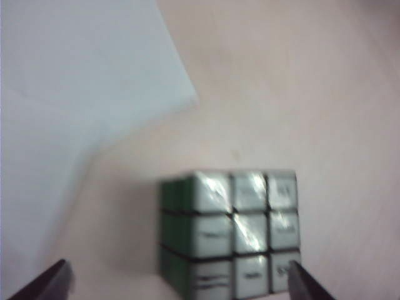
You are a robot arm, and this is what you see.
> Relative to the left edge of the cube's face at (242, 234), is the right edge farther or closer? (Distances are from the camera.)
Farther.
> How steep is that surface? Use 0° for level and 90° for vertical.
1 degree.
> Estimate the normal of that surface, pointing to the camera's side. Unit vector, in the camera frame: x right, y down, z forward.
[0.37, -0.18, -0.91]
